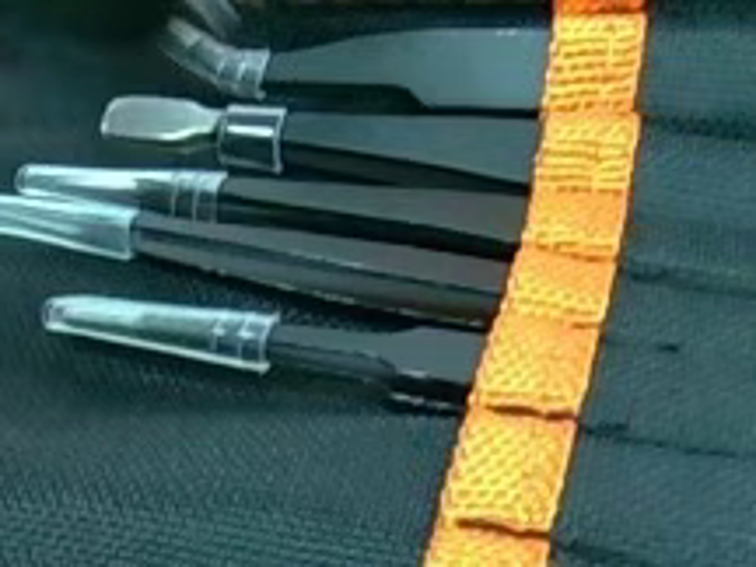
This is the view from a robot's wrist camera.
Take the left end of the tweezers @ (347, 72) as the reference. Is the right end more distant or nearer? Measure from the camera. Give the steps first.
Ends: right (545, 77); left (160, 68)
Axis, left to right (right, down, forward): x=0.98, y=0.12, z=-0.18
Result: nearer
